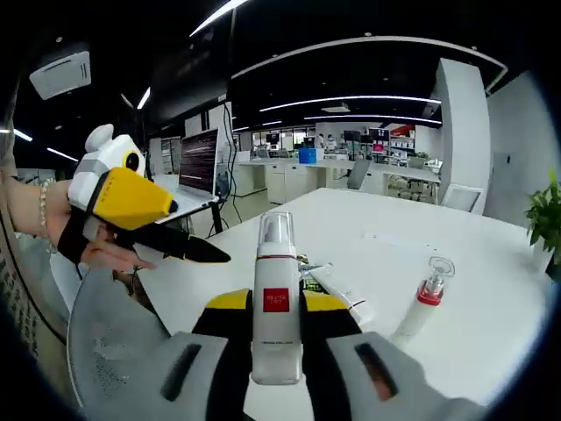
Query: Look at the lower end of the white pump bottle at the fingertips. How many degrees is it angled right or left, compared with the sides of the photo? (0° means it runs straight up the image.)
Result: 2 deg right.
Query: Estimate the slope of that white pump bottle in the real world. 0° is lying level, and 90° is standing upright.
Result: 31 deg.
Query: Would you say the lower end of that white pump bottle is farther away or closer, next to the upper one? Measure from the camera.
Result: Closer.
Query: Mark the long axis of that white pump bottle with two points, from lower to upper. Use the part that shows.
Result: (x=281, y=385) and (x=274, y=211)
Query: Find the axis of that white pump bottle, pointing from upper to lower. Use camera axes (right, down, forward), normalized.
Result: [0.04, 0.78, -0.63]
